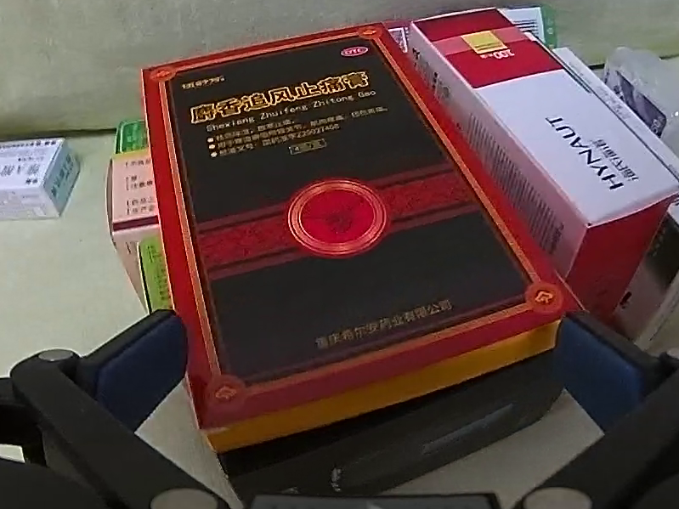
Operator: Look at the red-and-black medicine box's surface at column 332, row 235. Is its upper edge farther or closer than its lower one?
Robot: farther
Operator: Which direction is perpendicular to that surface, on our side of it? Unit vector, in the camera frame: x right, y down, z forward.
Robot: x=-0.03, y=-0.62, z=-0.78
